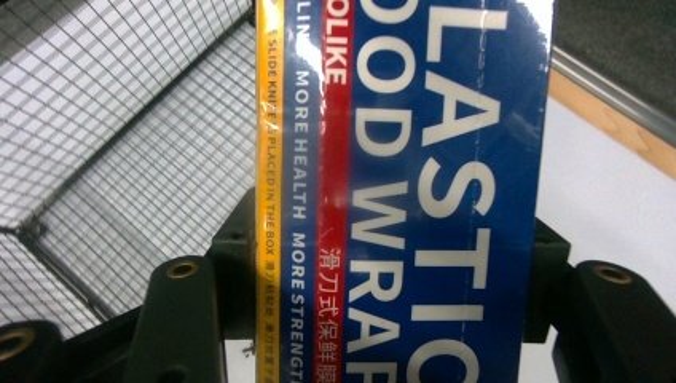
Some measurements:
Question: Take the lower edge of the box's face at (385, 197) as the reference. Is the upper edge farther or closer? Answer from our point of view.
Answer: closer

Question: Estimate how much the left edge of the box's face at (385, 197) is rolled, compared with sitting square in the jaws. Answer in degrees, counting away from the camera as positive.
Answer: -1

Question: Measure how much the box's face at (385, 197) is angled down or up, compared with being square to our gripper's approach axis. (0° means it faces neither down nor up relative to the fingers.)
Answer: up by 11°

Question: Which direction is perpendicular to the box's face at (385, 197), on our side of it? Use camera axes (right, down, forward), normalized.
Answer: (0.02, 0.13, -0.99)

